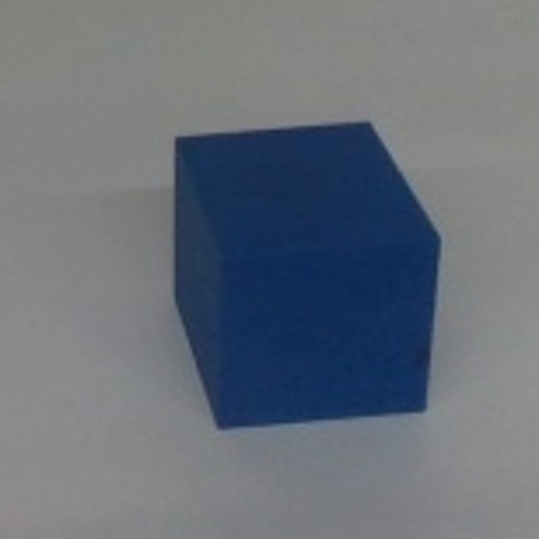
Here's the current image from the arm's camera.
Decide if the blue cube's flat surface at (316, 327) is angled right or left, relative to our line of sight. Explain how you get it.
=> Normal (right, down, forward): x=0.19, y=0.59, z=-0.78
Result: Right.
